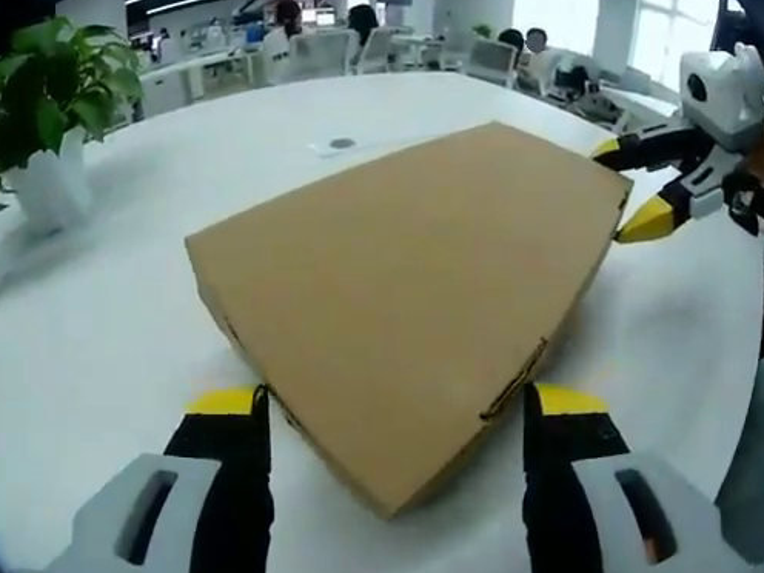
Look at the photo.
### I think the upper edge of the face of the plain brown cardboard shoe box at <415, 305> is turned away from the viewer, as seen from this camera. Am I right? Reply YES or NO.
YES

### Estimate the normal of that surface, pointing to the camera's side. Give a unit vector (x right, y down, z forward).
(0.03, -0.67, -0.74)

